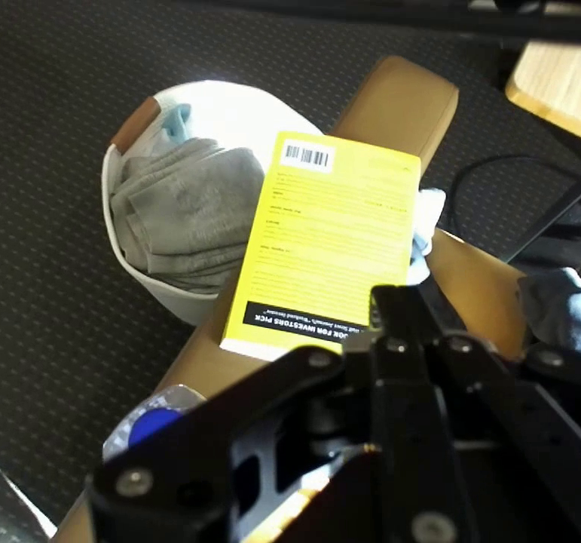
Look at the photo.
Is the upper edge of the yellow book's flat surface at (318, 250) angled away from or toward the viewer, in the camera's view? Away
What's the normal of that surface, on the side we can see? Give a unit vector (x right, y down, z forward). [0.08, -0.39, -0.92]
